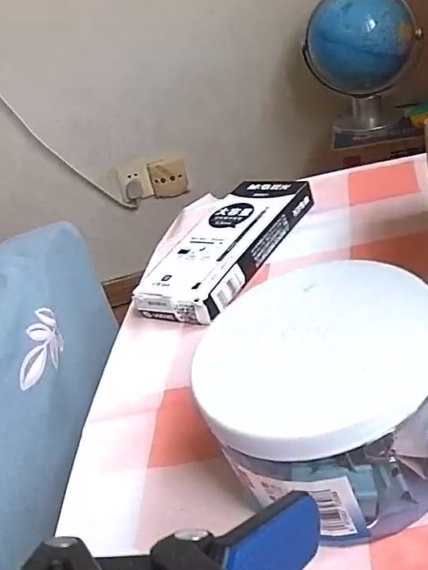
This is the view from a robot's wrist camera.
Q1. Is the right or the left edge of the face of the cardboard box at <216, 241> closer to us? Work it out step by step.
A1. Normal (right, down, forward): x=-0.31, y=-0.80, z=-0.51
Result: the right edge

